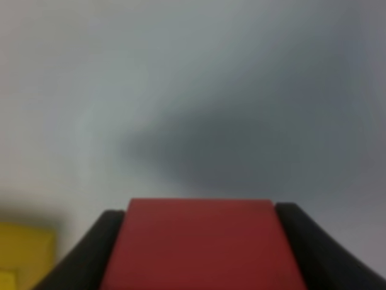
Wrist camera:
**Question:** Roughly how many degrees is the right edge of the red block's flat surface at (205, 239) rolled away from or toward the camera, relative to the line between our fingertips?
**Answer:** 0°

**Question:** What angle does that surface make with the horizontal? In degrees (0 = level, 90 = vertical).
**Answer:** 74°

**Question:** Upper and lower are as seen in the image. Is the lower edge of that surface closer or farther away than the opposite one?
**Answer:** closer

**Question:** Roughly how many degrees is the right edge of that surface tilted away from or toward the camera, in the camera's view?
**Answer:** away by 5°

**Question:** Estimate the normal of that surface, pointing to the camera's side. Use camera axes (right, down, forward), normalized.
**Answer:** x=0.03, y=-0.91, z=-0.41

